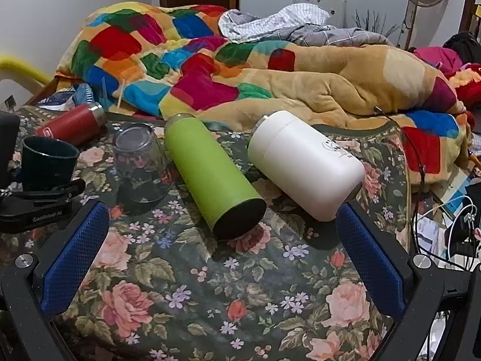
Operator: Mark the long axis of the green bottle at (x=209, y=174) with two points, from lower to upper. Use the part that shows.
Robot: (x=246, y=232) and (x=174, y=115)
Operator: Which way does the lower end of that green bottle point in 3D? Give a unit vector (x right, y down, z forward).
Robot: (0.49, 0.69, -0.53)
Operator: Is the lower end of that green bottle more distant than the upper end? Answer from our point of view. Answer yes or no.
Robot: no
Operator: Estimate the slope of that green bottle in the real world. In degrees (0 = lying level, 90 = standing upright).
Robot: 1°
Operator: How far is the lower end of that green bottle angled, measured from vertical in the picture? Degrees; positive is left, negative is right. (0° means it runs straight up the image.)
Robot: -32
